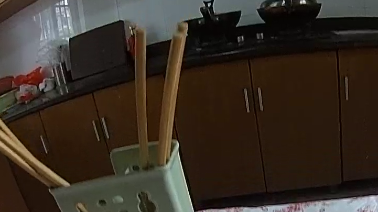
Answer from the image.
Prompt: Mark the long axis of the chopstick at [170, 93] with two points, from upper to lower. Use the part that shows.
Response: [182, 21] and [163, 166]

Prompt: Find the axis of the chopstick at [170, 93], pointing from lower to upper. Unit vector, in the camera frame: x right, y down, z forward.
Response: x=0.12, y=-0.83, z=-0.55

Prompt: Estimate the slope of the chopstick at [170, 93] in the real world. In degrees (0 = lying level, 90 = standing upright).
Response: 62°

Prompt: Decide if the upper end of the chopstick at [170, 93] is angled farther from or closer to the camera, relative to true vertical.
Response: closer to the camera

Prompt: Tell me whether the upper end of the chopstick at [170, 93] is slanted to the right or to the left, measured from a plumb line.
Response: to the right

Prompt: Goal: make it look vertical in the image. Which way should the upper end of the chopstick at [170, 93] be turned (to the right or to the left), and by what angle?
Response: turn it to the left by 8°

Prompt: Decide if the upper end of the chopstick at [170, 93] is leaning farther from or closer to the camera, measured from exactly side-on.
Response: closer to the camera

